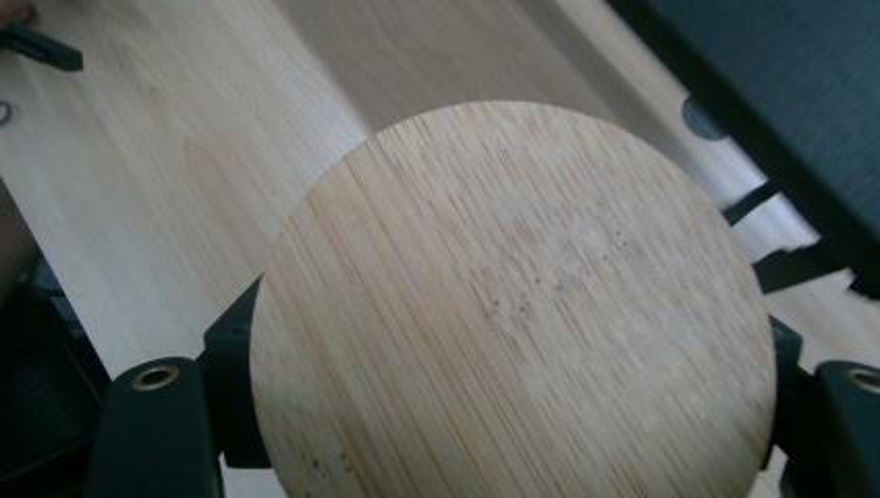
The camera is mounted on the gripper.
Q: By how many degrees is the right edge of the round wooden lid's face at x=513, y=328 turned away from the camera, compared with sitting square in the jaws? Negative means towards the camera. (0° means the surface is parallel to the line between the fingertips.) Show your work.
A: Normal (right, down, forward): (-0.01, -0.17, -0.99)
Line between the fingertips: (1.00, 0.01, 0.01)
Result: -1
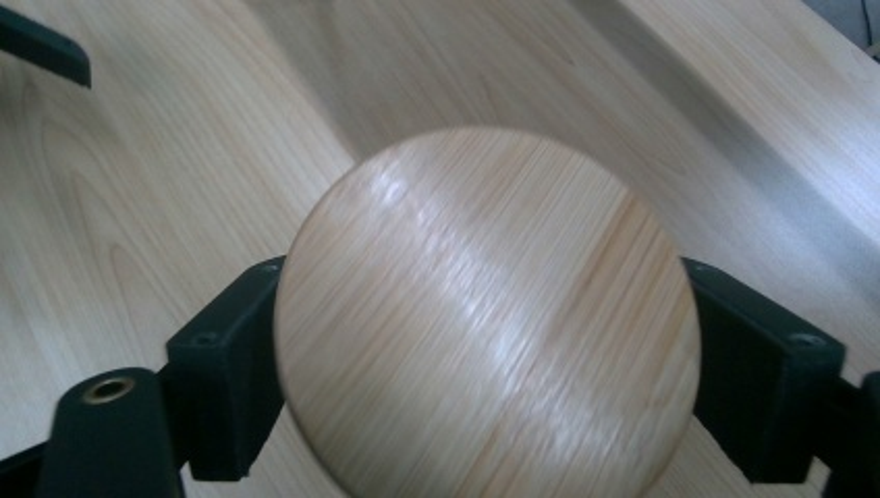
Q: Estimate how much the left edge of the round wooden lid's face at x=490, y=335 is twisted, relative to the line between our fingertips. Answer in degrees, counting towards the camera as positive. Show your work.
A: Normal (right, down, forward): (0.06, -0.36, -0.93)
Line between the fingertips: (1.00, 0.01, 0.01)
Result: 3
